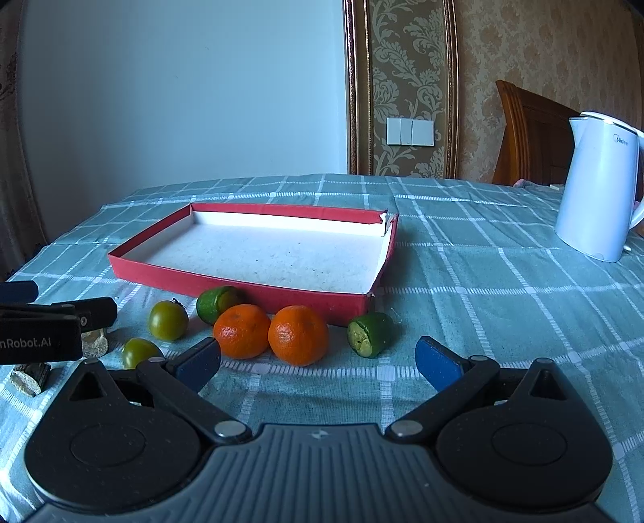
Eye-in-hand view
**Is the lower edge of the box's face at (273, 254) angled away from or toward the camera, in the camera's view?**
Toward the camera.

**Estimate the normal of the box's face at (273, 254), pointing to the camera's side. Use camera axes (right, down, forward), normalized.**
[-0.02, -0.86, -0.51]

